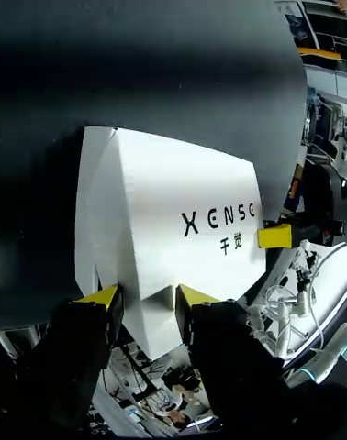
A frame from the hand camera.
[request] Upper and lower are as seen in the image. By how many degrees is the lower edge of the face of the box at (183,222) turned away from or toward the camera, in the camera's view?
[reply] 0°
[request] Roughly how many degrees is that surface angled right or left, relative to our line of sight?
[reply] 45° right
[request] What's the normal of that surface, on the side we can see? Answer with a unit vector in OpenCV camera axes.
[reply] (0.67, 0.00, -0.74)
